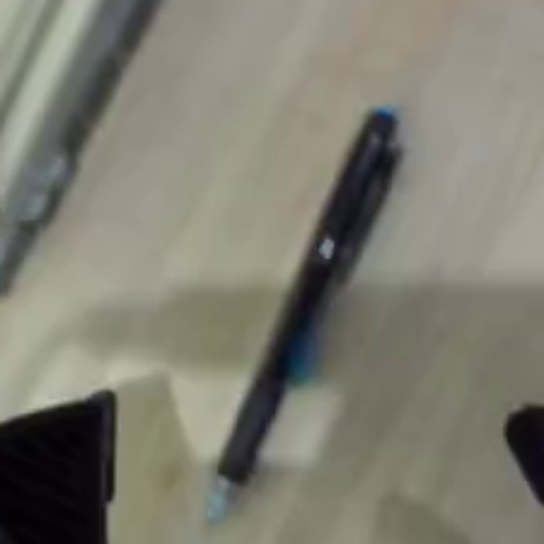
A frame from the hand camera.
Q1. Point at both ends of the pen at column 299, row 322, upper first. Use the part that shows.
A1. column 397, row 111 and column 208, row 518

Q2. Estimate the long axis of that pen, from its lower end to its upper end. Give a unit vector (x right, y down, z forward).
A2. [0.41, -0.90, 0.15]

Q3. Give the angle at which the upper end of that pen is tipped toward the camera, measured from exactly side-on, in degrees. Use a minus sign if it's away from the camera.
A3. -7

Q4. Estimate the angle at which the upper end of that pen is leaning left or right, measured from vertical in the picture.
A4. Right by 25 degrees.

